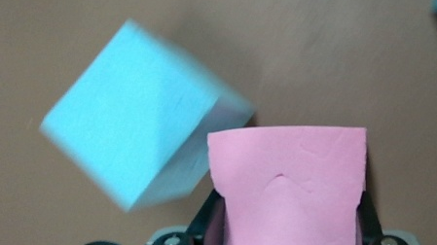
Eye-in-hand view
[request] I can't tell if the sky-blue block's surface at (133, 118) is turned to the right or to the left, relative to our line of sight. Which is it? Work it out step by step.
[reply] Normal (right, down, forward): [-0.33, -0.08, -0.94]
Result: Left
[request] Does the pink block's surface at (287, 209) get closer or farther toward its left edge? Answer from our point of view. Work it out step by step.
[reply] Normal (right, down, forward): [-0.35, -0.07, -0.93]
Result: Farther
